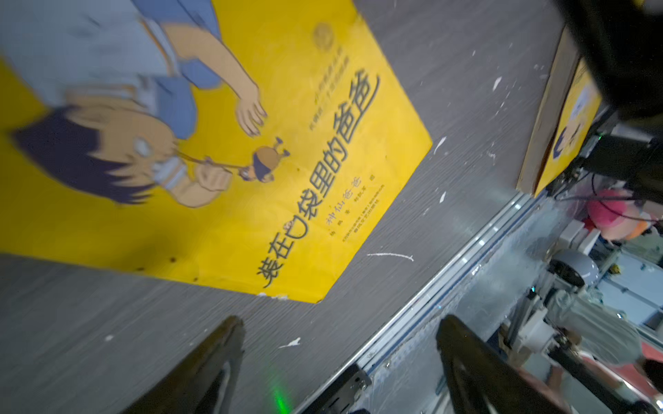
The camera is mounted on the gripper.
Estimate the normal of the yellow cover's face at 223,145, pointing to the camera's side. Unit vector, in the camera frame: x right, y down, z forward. [0.48, 0.48, -0.74]
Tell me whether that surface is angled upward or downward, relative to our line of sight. down
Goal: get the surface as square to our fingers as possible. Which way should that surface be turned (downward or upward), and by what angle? turn it 5 degrees up
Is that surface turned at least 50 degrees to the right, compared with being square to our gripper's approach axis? no
